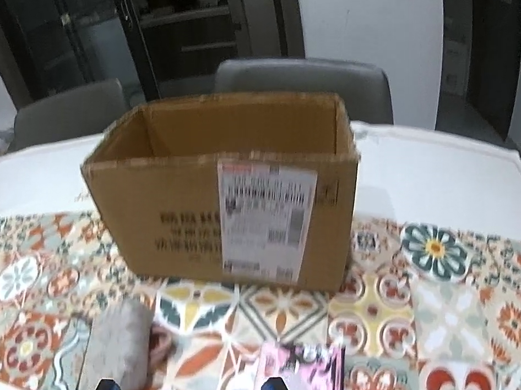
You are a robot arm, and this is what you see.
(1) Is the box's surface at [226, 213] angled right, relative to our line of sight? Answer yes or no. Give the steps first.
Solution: Normal (right, down, forward): (-0.13, 0.59, -0.80)
Result: no
